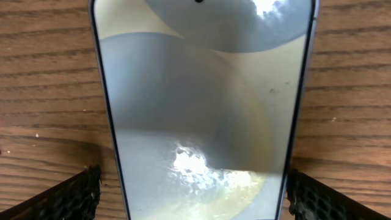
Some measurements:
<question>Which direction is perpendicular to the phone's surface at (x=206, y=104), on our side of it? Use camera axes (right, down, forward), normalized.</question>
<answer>x=-0.04, y=0.34, z=-0.94</answer>
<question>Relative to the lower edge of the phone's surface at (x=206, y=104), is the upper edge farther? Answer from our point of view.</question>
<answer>No</answer>
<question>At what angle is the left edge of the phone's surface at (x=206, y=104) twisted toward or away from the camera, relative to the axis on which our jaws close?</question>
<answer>2 deg away</answer>
